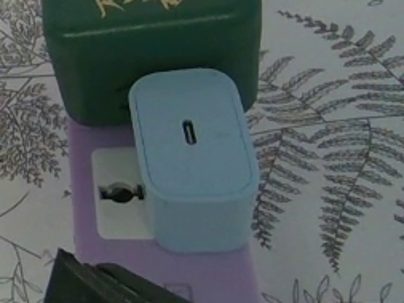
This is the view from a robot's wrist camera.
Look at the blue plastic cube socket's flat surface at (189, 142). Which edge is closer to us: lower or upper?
lower

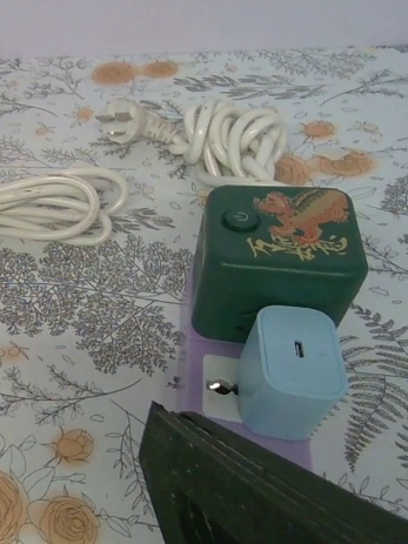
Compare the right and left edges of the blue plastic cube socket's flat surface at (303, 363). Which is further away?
right

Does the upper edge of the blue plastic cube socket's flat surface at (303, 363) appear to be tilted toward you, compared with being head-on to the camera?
no

